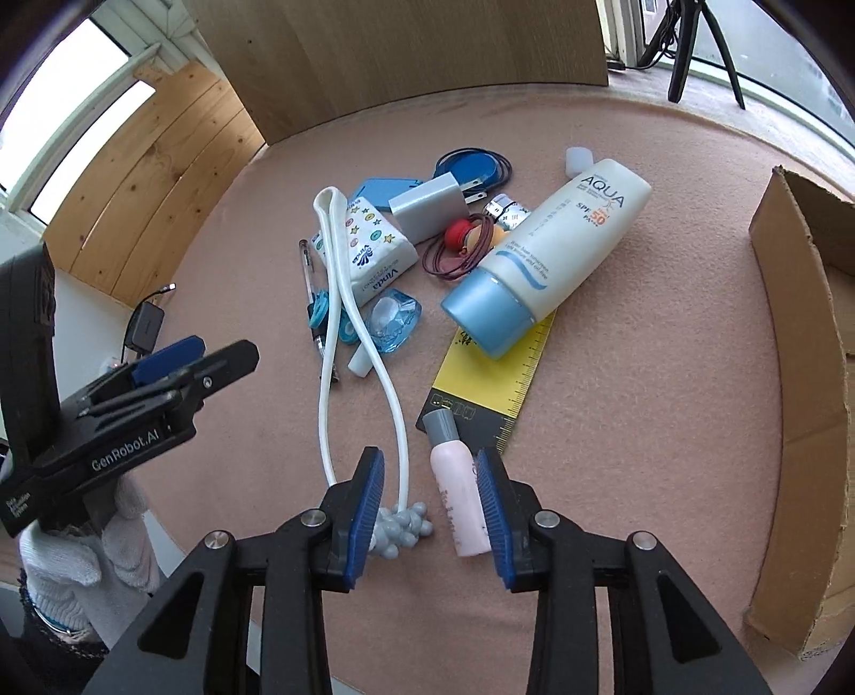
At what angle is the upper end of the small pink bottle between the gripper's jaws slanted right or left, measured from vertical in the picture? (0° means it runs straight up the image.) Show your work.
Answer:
Ends: upper x=436, y=409; lower x=477, y=555
Result: left by 15 degrees
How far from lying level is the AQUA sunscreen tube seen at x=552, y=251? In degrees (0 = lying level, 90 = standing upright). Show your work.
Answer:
Ends: upper x=632, y=166; lower x=469, y=338
Axis, lower to upper (right, down, forward): x=0.69, y=-0.72, z=-0.08
Up: x=-0.34, y=-0.38, z=-0.86
Result: 7 degrees
